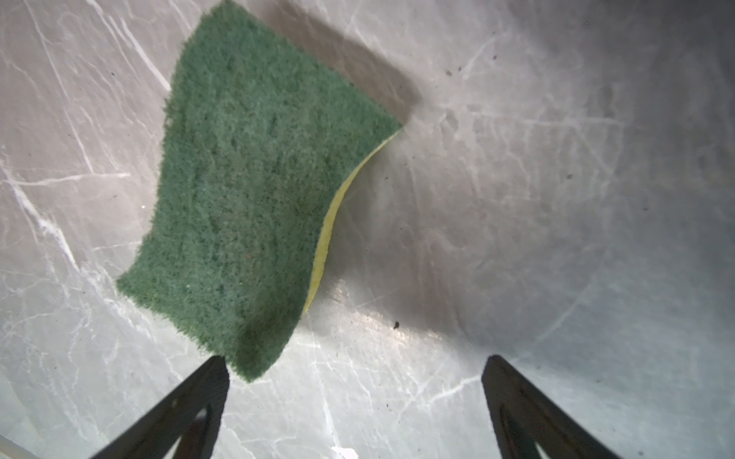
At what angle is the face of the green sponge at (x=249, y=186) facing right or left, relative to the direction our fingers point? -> Left by 11 degrees.
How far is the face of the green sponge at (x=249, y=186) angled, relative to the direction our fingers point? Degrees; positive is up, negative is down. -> 16
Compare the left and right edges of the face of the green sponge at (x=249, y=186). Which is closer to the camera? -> Right.
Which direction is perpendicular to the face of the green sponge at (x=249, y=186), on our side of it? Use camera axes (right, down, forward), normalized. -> [-0.15, 0.21, -0.97]
